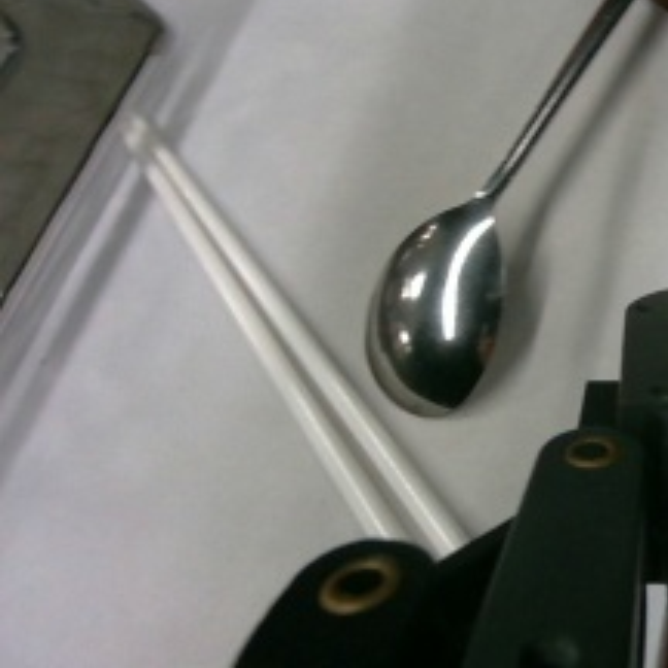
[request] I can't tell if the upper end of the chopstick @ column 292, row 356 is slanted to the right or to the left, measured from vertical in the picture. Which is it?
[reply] to the left
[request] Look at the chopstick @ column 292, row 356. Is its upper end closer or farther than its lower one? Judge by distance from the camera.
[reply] farther
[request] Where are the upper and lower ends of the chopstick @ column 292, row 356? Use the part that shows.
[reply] column 128, row 115 and column 434, row 565
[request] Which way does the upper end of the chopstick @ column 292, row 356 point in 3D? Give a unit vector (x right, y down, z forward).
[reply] [-0.46, -0.70, 0.54]
